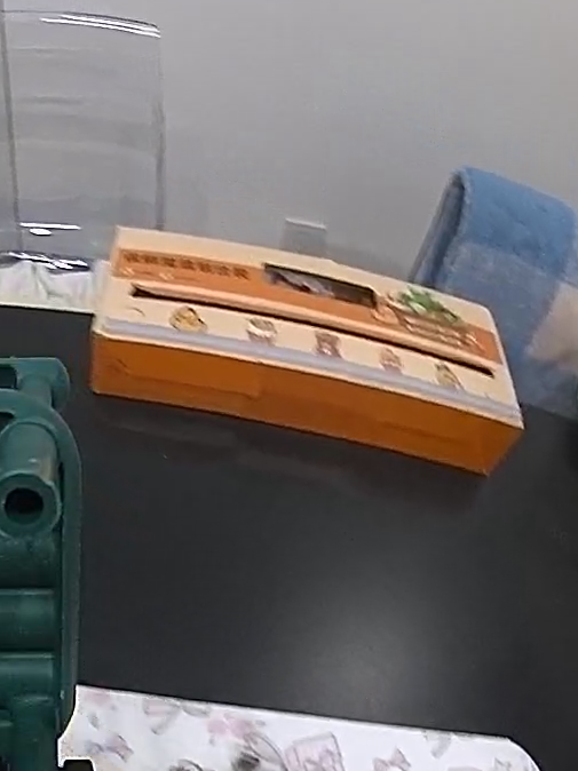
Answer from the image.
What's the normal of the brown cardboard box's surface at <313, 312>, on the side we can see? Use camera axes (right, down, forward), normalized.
[0.25, -0.66, -0.71]
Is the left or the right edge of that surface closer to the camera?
left
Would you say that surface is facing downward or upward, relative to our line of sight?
up
